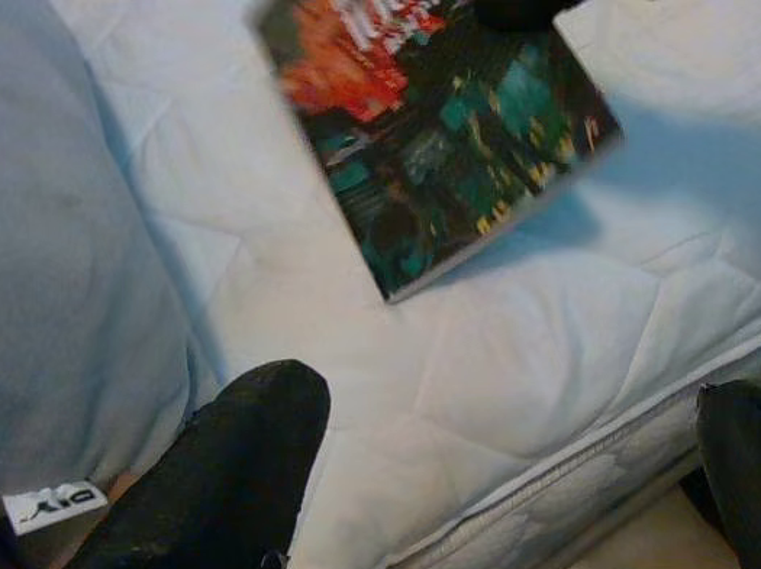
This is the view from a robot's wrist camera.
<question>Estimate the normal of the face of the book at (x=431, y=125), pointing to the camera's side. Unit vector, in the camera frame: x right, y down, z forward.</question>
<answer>x=-0.61, y=0.07, z=-0.79</answer>
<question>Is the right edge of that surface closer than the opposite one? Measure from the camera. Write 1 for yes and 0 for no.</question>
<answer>1</answer>
